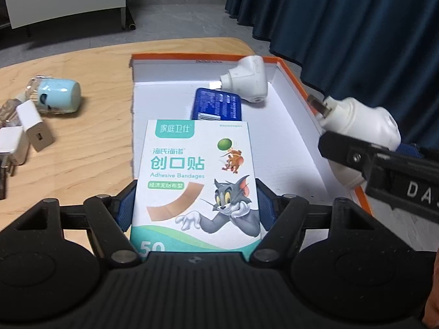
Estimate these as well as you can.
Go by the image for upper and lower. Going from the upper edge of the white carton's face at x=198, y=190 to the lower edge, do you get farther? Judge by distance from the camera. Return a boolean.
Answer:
false
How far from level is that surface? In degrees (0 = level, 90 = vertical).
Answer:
7 degrees
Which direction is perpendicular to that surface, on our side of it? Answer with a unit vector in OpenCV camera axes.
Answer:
(0.07, -0.55, -0.83)
